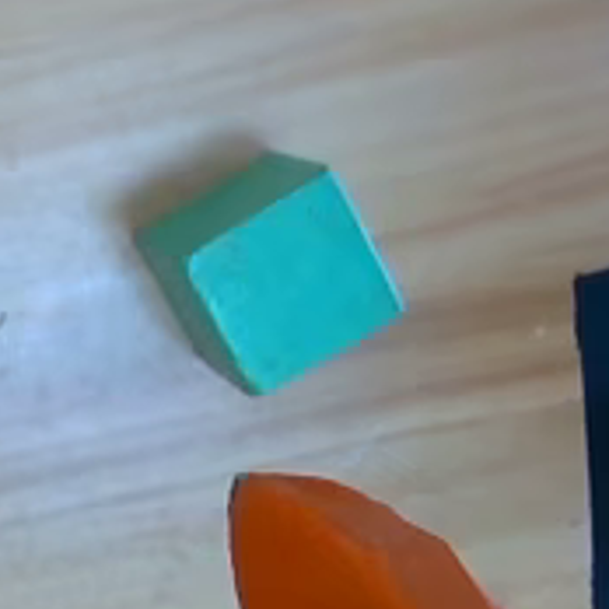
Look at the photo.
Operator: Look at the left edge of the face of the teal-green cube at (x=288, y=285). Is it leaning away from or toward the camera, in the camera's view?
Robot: toward
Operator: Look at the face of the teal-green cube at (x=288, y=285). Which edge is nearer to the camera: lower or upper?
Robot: upper
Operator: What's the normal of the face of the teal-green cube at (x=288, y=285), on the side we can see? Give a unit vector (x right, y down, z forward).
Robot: x=0.33, y=0.18, z=-0.93
